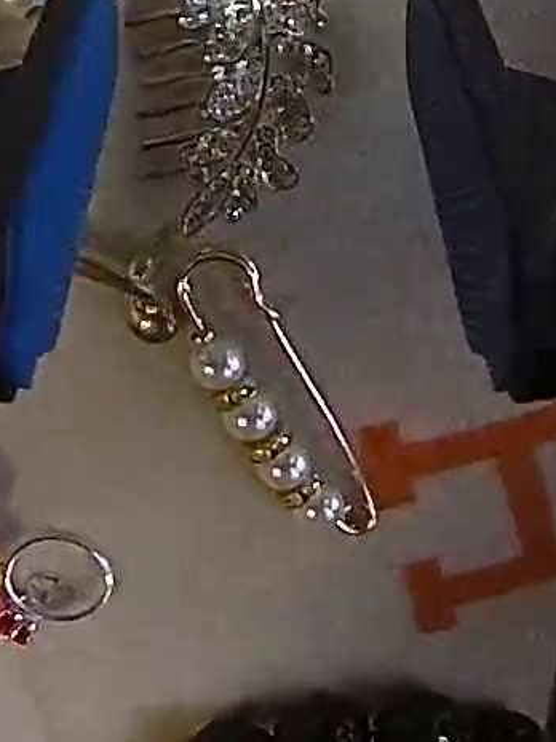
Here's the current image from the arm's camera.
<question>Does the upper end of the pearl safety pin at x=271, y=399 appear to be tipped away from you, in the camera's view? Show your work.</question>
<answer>Ends: upper x=192, y=255; lower x=354, y=538
Axis, lower to upper (right, down, forward): (-0.43, -0.83, -0.34)
Result: No.</answer>
